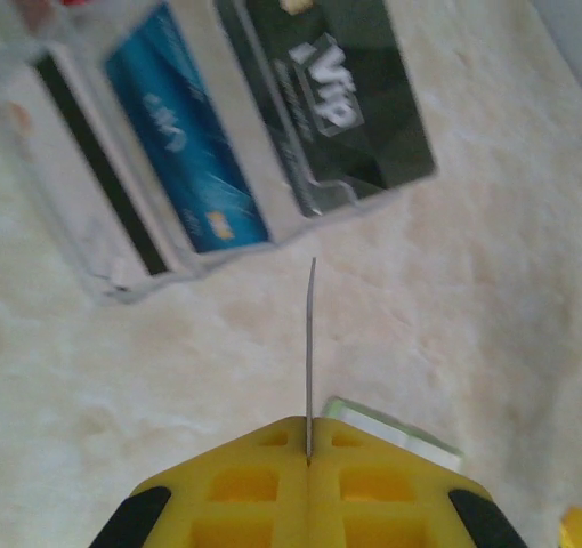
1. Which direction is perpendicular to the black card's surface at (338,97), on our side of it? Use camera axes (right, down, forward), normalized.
[-0.21, 0.36, -0.91]
